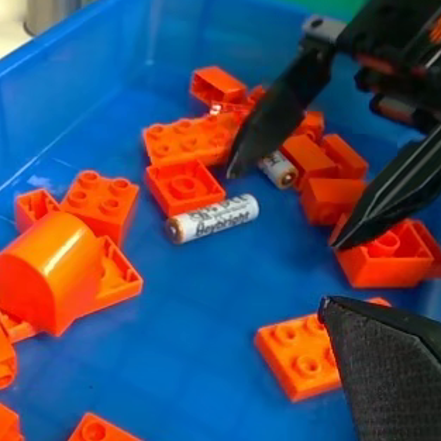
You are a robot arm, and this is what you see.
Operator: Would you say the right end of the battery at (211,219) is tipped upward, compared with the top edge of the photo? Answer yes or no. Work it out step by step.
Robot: Ends: right (258,204); left (167,233)
Result: yes
